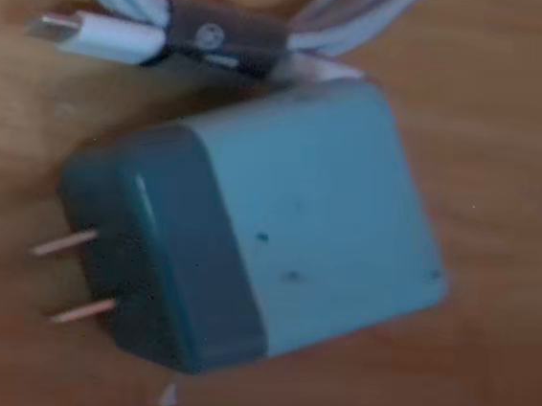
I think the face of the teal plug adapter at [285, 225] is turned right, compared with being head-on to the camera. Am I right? yes
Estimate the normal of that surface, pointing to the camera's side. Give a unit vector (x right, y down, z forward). (0.63, -0.02, -0.77)
